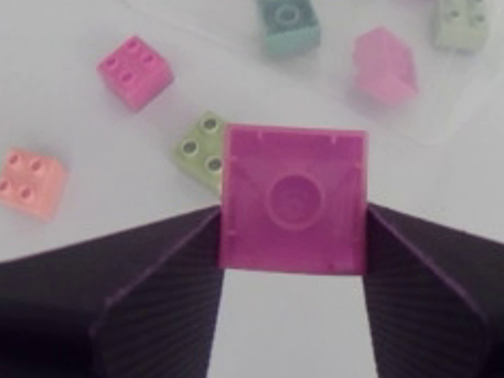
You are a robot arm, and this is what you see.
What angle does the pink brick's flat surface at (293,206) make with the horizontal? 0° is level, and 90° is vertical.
21°
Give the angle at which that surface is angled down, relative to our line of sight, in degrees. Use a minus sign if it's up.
2
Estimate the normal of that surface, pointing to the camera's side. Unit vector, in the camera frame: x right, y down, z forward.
x=-0.13, y=0.00, z=-0.99
